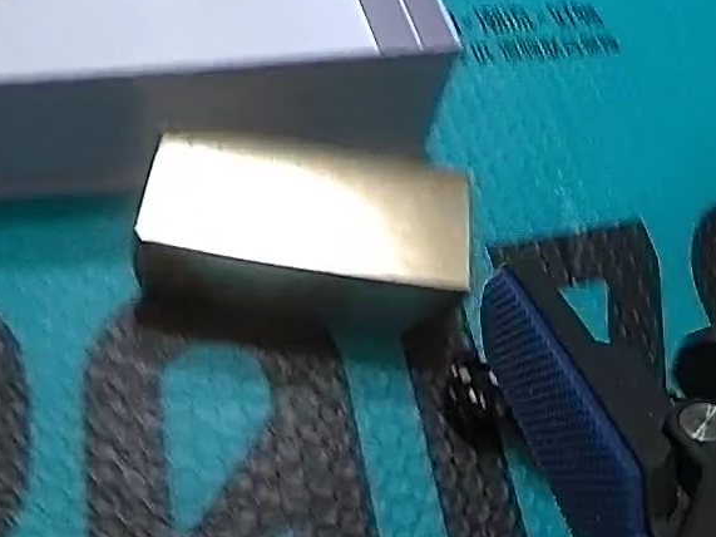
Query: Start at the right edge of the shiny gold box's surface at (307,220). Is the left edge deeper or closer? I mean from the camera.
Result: closer
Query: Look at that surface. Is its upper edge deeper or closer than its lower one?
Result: deeper
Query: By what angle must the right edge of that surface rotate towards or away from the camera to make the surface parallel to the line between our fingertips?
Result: turn it 1 deg towards the camera
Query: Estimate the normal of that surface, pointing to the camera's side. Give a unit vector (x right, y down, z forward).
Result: x=0.18, y=-0.47, z=-0.87
